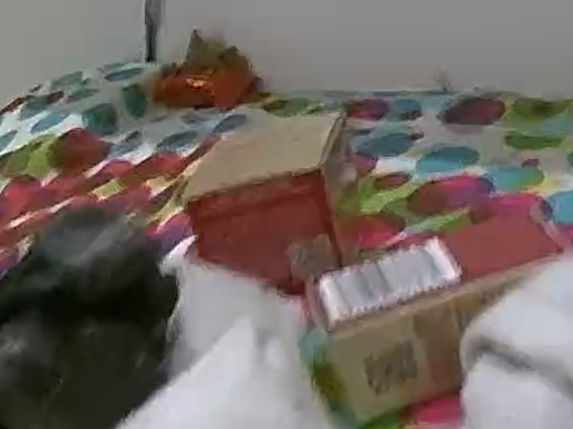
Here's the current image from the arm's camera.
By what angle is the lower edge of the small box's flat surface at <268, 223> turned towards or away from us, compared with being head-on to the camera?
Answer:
Away by 30 deg.
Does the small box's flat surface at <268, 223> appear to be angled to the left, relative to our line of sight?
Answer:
Yes.
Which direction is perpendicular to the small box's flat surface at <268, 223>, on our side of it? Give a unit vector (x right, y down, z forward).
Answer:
x=-0.17, y=0.48, z=-0.86
